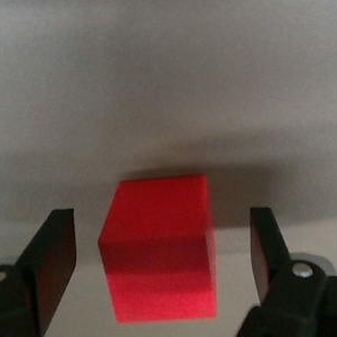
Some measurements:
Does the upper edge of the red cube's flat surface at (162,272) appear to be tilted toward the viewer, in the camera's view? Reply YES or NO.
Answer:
YES
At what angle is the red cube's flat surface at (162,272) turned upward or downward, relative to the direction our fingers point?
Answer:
8° downward.
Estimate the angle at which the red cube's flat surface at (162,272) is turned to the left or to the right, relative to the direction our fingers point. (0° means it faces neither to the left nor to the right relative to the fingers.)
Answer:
2° to the left.
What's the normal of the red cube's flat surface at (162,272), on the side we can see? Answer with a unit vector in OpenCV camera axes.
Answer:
[-0.07, 0.46, -0.88]
